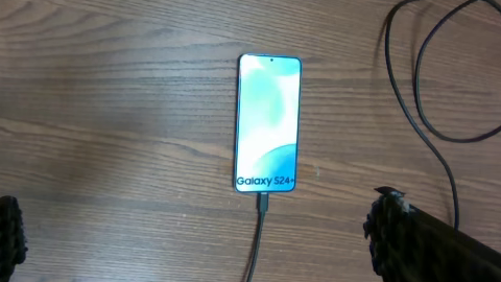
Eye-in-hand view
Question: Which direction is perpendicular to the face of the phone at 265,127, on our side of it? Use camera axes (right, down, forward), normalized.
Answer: x=0.34, y=0.16, z=-0.93

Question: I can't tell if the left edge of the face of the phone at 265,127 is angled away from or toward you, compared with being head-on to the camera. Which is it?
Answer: toward

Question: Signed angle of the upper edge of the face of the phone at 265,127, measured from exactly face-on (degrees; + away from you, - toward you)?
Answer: -8

